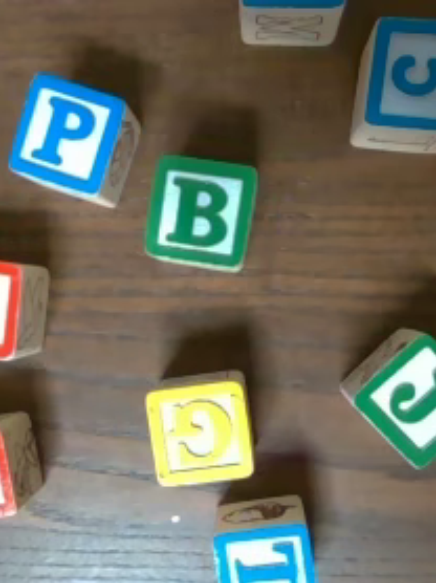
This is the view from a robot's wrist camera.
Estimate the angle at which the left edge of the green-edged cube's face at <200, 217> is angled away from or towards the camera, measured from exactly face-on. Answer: 5 deg away.
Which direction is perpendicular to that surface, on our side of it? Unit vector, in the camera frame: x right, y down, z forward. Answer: (-0.06, 0.00, -1.00)
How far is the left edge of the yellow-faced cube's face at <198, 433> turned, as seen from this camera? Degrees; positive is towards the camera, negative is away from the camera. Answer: -5
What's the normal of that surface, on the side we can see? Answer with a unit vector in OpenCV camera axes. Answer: (-0.05, -0.01, -1.00)
